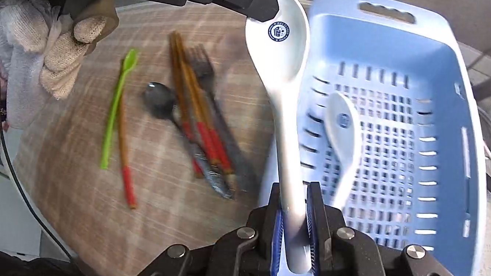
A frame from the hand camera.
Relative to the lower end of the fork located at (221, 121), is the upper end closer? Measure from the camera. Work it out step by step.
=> Ends: upper (194, 46); lower (253, 194)
Axis, lower to upper (right, down, forward): [-0.38, -0.82, 0.42]
Result: no
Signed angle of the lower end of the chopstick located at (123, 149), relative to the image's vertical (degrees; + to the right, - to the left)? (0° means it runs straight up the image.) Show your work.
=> Ends: lower (132, 209); upper (121, 89)
Result: 5
